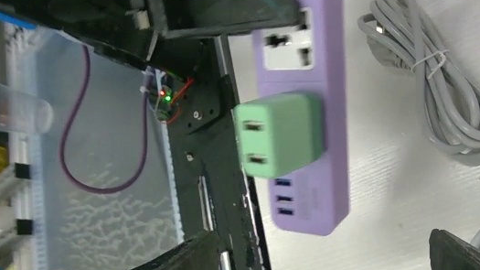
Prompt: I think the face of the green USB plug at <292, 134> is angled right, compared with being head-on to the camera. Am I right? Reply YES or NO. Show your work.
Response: Normal (right, down, forward): (0.65, 0.03, -0.76)
Result: YES

